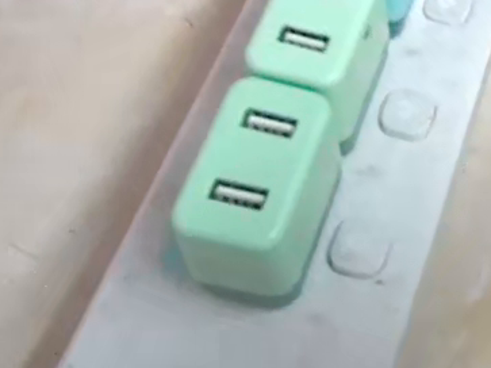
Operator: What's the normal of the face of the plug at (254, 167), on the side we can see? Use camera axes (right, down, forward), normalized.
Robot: [-0.12, -0.36, -0.92]
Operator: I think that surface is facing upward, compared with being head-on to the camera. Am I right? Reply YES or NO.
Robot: YES
